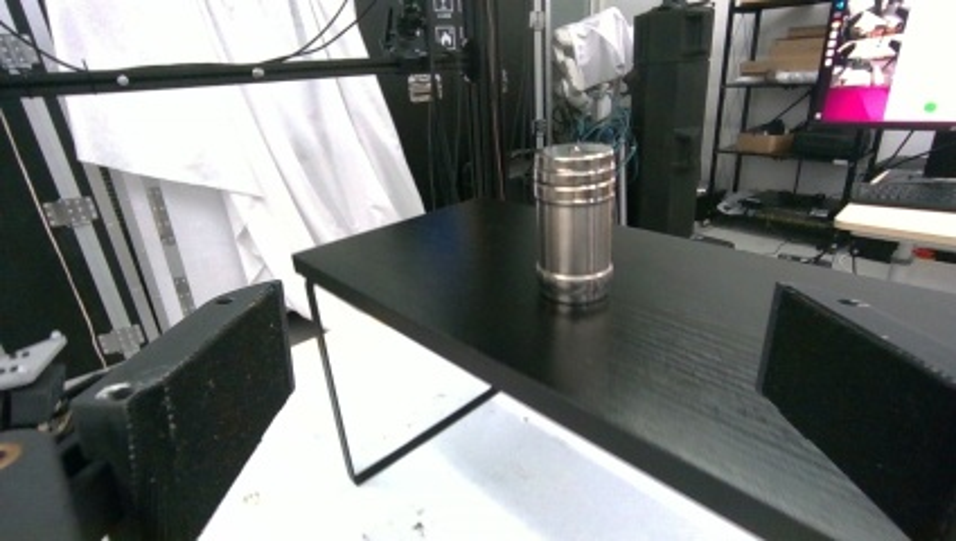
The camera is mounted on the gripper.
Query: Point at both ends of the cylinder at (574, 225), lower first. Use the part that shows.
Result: (575, 305) and (572, 144)
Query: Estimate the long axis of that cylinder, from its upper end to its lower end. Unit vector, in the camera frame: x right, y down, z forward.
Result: x=0.09, y=0.92, z=0.37
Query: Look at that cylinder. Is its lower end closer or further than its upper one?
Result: further
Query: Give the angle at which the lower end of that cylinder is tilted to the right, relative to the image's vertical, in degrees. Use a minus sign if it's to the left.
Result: 1
